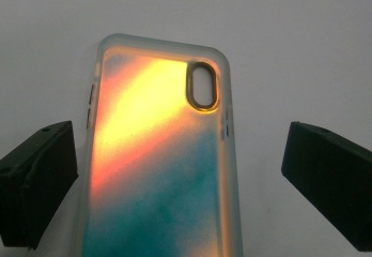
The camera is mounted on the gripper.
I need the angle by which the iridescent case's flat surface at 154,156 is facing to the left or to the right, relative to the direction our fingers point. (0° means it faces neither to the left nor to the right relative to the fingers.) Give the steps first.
Normal (right, down, forward): [0.31, -0.30, -0.90]
Fingers: [-0.13, -0.30, 0.95]
Result: 13° to the right
